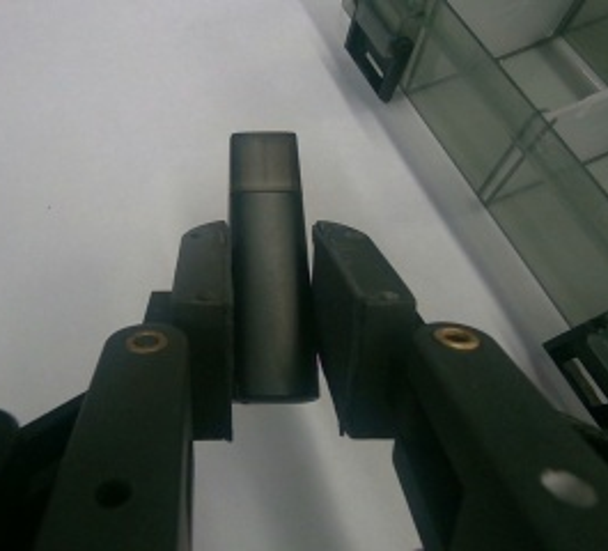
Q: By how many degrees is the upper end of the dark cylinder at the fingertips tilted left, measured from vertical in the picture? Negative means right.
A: 4
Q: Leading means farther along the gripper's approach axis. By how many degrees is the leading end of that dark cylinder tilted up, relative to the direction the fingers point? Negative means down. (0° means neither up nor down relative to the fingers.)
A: 46
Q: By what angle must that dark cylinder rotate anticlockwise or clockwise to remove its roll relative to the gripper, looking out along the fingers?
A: Turn it clockwise by 3 degrees
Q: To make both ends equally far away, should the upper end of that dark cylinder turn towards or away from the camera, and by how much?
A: Turn it towards the camera by 28 degrees
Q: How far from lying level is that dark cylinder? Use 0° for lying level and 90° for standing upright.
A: 4 degrees
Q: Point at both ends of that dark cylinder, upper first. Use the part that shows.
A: 260,132 and 278,401
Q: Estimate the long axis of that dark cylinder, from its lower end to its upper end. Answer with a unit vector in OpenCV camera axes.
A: x=-0.09, y=-0.90, z=0.42
